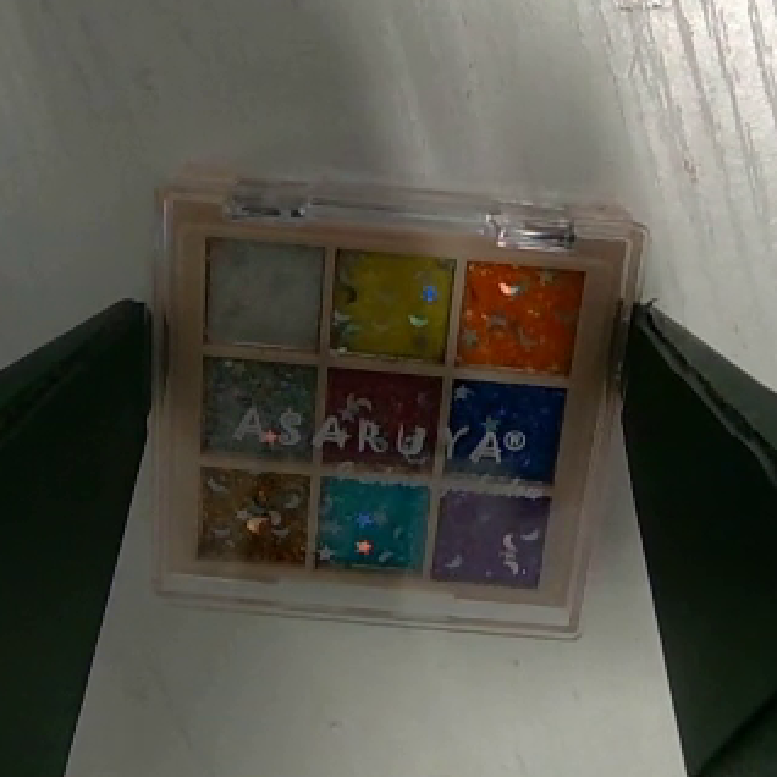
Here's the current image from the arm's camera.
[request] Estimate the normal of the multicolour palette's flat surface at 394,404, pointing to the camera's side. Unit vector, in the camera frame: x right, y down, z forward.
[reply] [-0.03, 0.43, -0.90]
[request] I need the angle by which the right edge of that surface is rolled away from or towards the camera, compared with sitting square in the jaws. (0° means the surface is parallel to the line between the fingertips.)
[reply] 0 degrees
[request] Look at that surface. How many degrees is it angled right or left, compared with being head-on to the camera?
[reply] left by 2 degrees
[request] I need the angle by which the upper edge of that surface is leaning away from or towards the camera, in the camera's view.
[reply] towards by 26 degrees
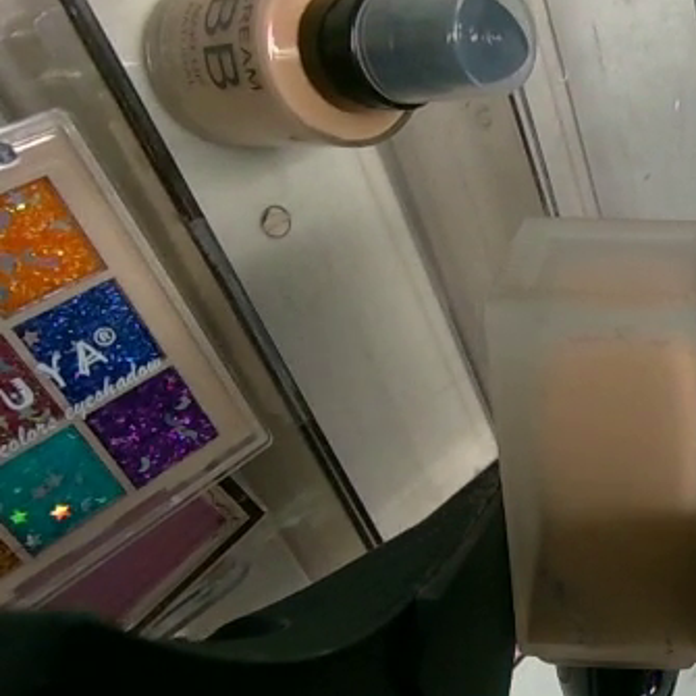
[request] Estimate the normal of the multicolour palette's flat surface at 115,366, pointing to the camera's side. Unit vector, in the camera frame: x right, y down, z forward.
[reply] [0.51, 0.18, -0.84]
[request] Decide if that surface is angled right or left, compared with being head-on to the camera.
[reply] right
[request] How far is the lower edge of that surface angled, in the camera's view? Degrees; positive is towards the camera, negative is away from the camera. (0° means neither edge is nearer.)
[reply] -12
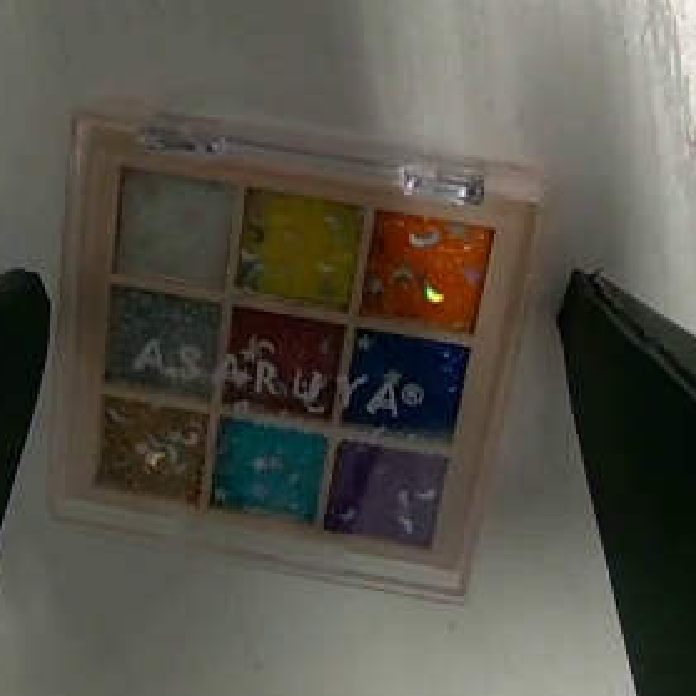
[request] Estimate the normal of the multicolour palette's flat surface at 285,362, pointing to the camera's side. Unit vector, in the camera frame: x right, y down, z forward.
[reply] [-0.12, 0.42, -0.90]
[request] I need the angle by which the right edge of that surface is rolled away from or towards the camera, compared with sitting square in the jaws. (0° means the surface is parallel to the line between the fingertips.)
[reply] towards by 7 degrees
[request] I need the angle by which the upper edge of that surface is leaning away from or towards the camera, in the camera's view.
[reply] towards by 26 degrees
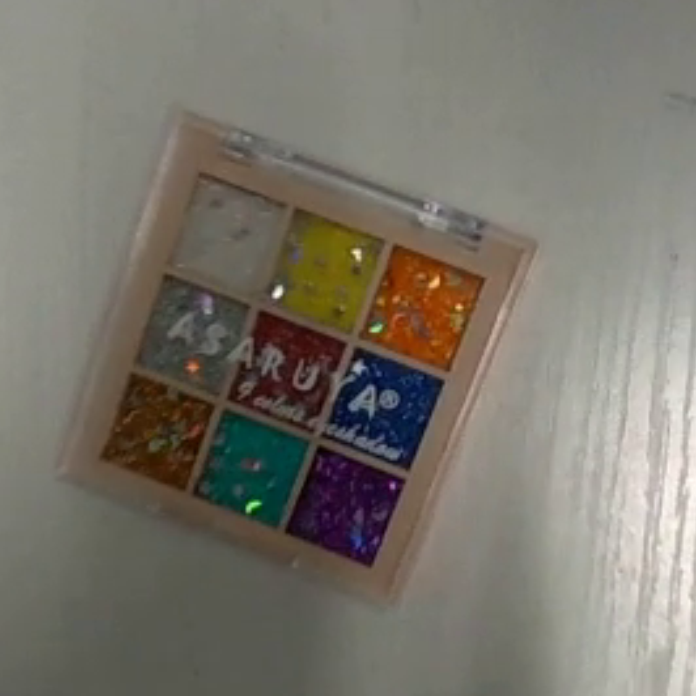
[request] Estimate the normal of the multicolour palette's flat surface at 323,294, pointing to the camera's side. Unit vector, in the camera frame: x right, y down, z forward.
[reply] [-0.13, -0.13, -0.98]
